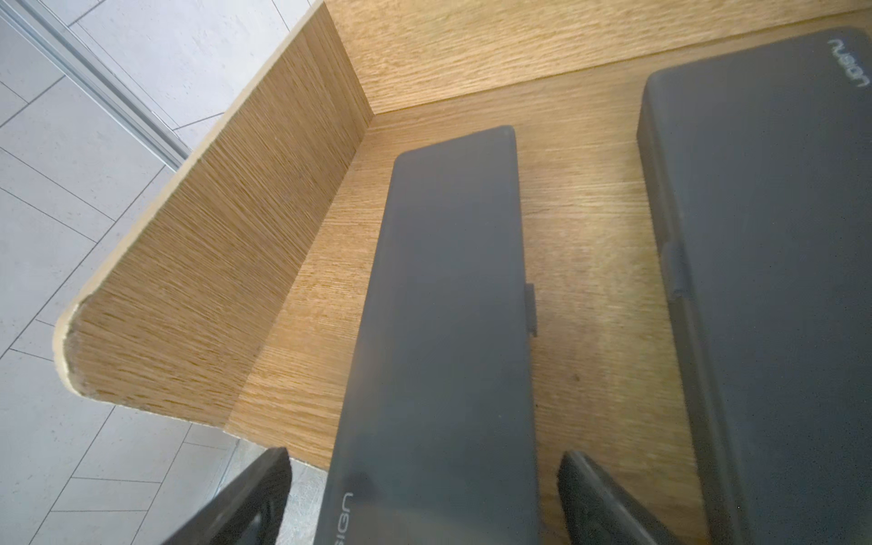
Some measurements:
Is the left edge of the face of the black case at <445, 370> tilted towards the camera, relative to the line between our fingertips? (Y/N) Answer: N
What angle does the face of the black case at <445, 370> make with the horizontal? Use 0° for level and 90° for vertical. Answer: 1 degree
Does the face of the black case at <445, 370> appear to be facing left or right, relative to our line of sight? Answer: left
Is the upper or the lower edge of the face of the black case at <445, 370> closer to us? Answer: lower
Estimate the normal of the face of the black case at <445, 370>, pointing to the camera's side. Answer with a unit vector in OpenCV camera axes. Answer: [-0.32, -0.54, -0.78]
